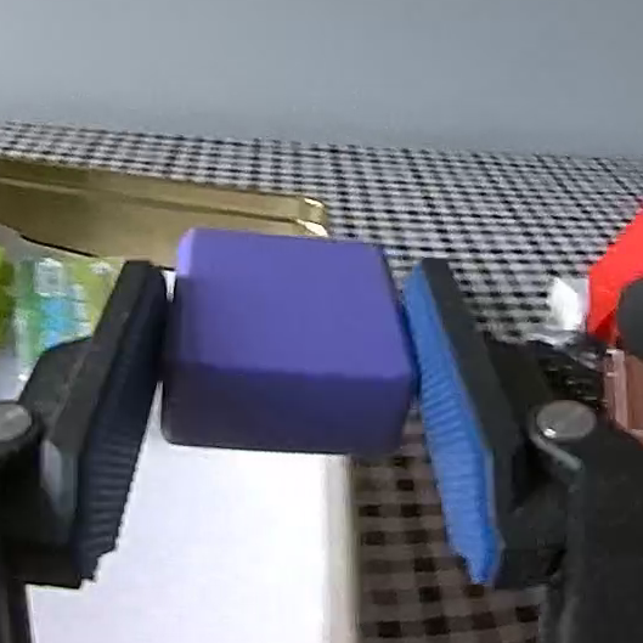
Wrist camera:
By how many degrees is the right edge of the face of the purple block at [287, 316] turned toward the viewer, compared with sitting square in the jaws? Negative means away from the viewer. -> -4
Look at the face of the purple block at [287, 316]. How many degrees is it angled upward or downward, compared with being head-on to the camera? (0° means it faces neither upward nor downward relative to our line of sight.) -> up by 46°
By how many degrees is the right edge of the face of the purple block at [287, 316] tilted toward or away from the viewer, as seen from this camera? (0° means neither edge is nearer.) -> away by 6°
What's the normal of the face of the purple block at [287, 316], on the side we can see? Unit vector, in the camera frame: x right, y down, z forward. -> [0.10, -0.72, -0.69]
